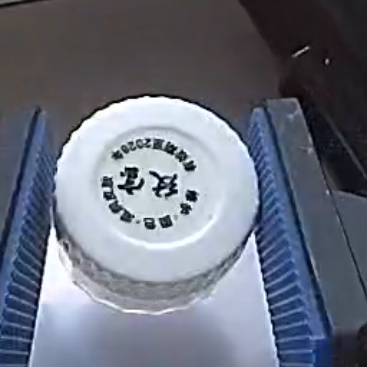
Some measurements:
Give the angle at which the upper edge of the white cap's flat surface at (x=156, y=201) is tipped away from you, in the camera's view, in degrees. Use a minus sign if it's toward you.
15

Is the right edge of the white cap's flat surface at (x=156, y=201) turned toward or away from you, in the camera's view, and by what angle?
Away by 7°.

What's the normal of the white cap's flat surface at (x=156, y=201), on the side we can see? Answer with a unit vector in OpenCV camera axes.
(0.15, -0.28, -0.95)

